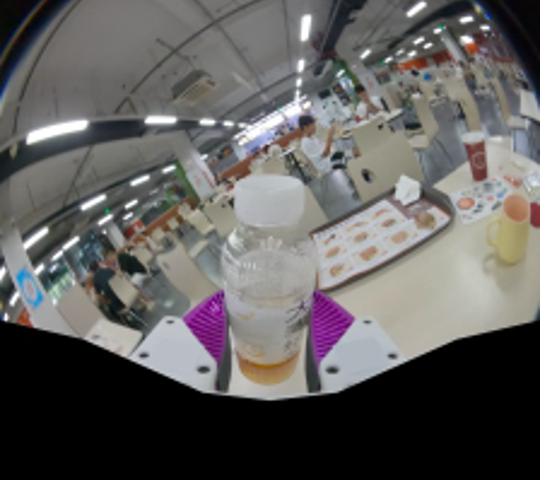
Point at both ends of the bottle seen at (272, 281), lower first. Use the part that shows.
(268, 384) and (276, 175)

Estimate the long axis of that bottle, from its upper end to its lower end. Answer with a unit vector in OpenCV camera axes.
(-0.02, 0.93, 0.36)

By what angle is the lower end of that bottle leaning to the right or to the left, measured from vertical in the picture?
To the left by 2 degrees.

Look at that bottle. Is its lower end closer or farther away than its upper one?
Farther away.

